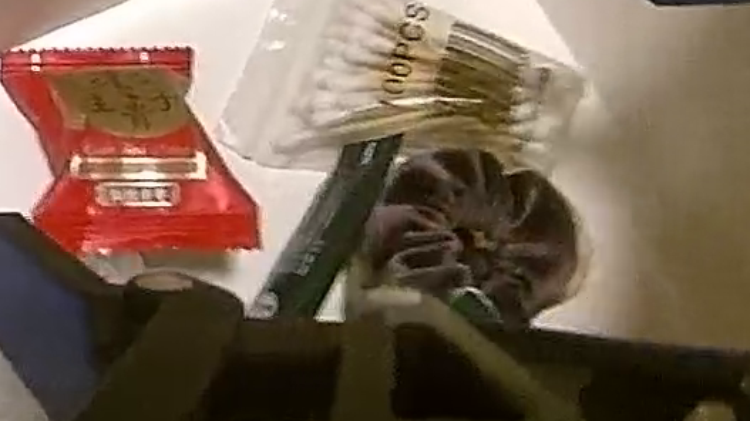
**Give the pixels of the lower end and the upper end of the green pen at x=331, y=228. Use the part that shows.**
x=274, y=325 and x=383, y=129

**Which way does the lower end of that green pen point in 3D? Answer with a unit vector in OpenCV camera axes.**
x=-0.43, y=0.79, z=-0.43

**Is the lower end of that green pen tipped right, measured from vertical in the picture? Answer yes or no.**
No

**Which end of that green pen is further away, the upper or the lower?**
Upper

